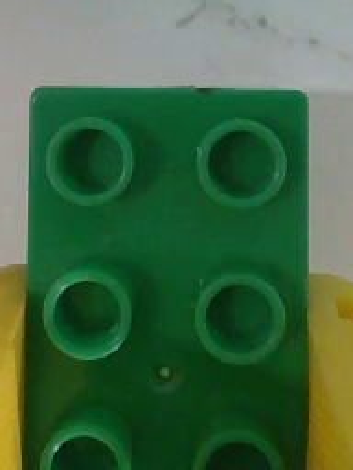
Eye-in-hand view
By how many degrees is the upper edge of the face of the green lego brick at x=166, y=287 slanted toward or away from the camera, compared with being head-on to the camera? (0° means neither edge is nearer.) toward the camera by 14 degrees
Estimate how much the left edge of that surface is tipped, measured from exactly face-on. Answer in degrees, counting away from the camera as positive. 2
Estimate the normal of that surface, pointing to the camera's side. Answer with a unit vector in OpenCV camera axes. [-0.02, 0.17, -0.99]
